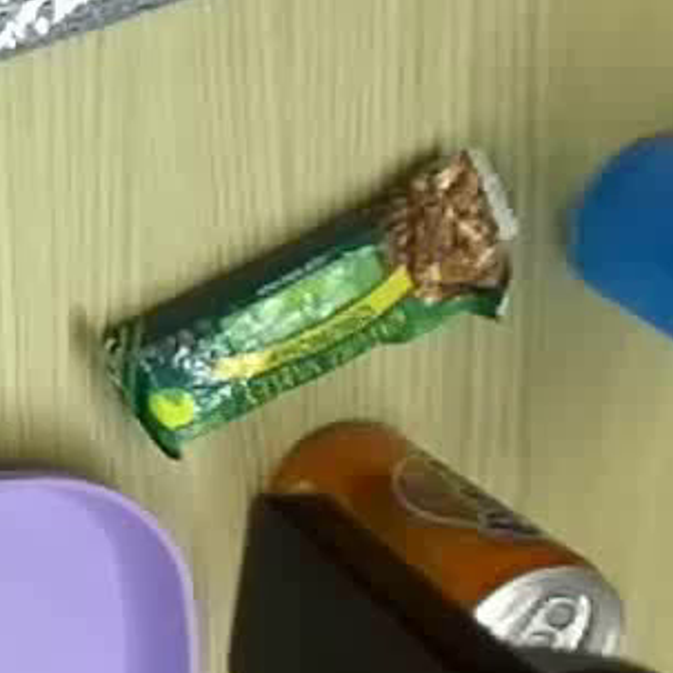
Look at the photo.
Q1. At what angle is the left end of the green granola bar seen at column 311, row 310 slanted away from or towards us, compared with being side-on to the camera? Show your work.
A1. Ends: left column 123, row 401; right column 519, row 208
Axis, right to left (right, down, forward): x=-0.81, y=0.44, z=-0.38
Result: towards us by 22°

